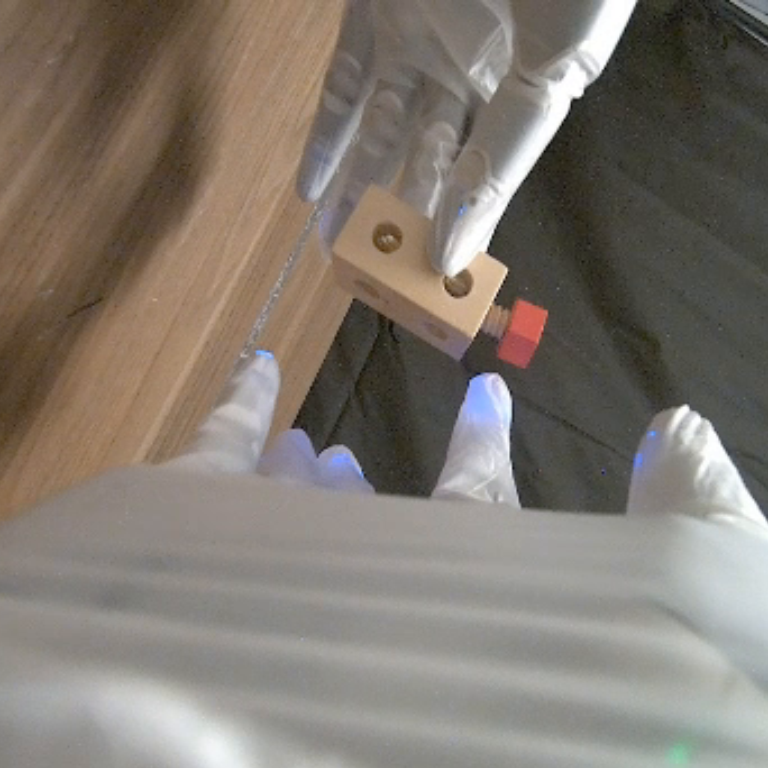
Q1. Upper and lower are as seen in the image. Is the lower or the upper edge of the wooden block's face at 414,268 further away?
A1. Upper

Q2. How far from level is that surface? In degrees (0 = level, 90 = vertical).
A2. 85 degrees

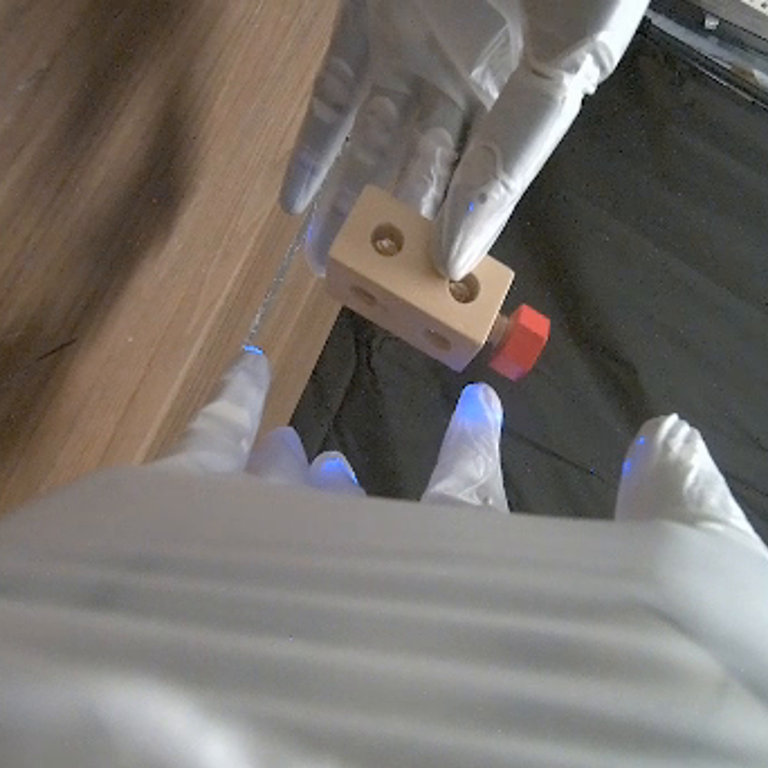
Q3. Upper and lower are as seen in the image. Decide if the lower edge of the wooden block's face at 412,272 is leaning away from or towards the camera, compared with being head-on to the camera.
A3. Towards

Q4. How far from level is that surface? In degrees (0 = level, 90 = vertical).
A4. 89 degrees

